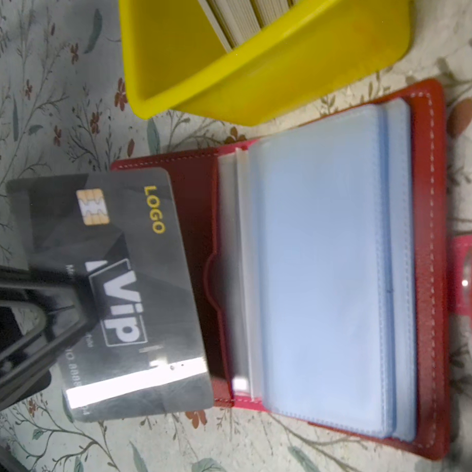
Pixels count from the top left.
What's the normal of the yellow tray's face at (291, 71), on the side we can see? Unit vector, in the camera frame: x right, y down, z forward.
[0.25, 0.97, -0.04]
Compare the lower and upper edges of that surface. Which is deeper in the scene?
the lower edge
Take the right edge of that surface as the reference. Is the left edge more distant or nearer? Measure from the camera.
nearer
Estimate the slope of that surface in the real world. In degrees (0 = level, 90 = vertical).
76°
